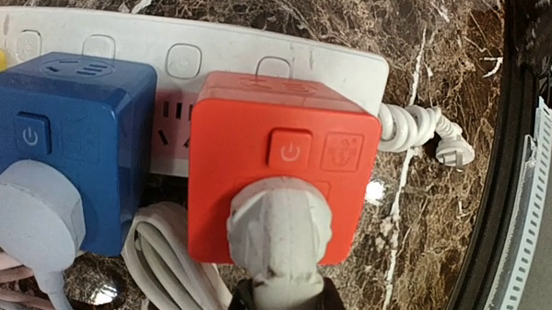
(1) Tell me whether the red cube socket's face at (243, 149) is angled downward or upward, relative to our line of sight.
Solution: Downward.
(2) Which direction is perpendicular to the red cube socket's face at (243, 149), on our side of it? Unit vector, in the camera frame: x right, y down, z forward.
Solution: x=0.15, y=0.37, z=-0.92
